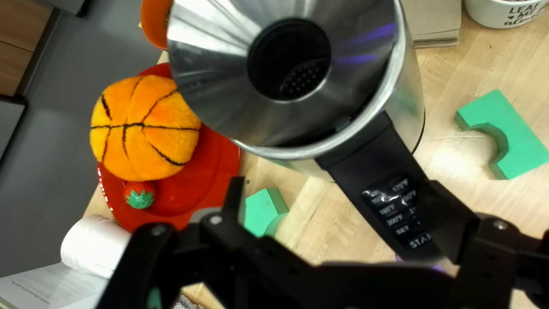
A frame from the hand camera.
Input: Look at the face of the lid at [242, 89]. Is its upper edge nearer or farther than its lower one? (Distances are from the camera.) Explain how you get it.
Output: Normal (right, down, forward): (0.01, 0.44, -0.90)
Result: Nearer
